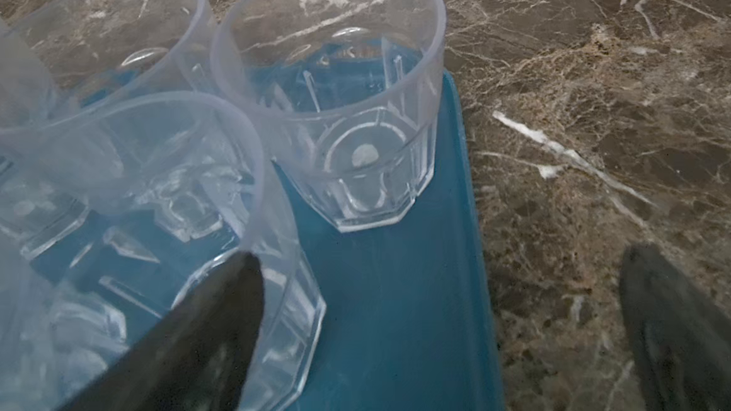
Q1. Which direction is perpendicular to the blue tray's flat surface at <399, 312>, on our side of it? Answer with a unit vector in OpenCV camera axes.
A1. x=-0.21, y=-0.45, z=-0.87

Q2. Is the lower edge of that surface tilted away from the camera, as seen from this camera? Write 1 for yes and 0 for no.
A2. 0

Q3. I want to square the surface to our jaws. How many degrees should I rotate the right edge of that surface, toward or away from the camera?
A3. Turn it away from the camera by 4 degrees.

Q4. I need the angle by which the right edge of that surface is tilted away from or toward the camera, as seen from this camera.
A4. Toward by 9 degrees.

